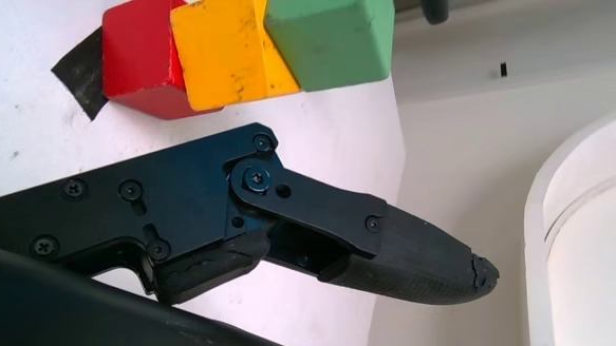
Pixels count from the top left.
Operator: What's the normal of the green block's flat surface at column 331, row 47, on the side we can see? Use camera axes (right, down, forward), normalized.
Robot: [-0.08, 0.88, -0.47]
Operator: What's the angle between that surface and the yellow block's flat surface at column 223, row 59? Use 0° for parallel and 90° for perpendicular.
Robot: 49 degrees
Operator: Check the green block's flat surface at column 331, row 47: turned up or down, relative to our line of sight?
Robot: down
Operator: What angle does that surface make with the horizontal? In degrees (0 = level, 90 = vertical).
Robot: 86 degrees
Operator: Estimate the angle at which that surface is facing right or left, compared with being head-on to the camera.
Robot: 4 degrees left
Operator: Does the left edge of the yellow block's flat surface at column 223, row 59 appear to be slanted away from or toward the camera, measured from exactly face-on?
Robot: away
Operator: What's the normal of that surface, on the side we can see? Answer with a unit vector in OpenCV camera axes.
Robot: [-0.35, 0.23, -0.91]
